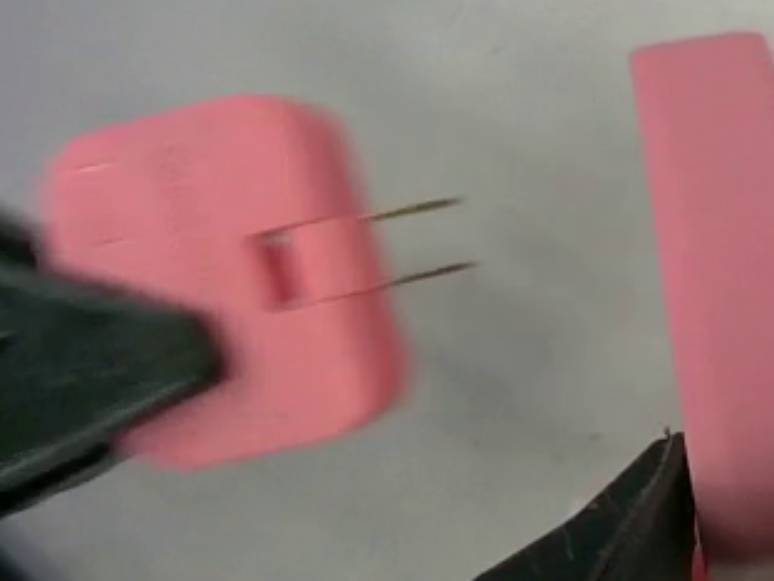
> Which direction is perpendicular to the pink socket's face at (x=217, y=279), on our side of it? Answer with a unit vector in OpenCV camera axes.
x=-0.46, y=0.06, z=-0.89
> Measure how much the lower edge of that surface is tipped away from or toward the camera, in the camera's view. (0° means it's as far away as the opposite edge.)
away from the camera by 4°
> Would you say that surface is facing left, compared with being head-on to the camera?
yes
